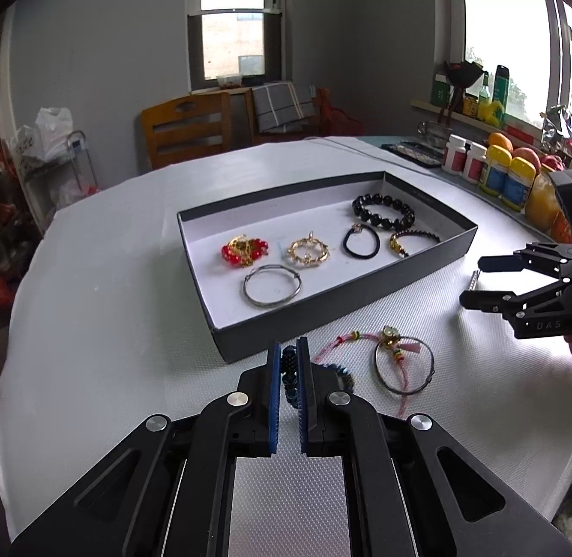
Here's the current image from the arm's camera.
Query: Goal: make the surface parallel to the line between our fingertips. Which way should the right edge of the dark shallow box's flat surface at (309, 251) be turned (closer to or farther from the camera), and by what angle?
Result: Turn it farther from the camera by 1°
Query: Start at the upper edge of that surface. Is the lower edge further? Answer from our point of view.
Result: No
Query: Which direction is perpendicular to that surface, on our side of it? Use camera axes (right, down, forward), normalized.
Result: [-0.02, -0.73, -0.68]
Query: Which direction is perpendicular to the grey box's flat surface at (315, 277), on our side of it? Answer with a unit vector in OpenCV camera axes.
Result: [-0.02, -0.73, -0.69]
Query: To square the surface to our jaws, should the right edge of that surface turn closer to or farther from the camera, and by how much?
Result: Turn it farther from the camera by 1°
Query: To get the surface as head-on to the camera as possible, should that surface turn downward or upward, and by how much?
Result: Turn it down by 47°
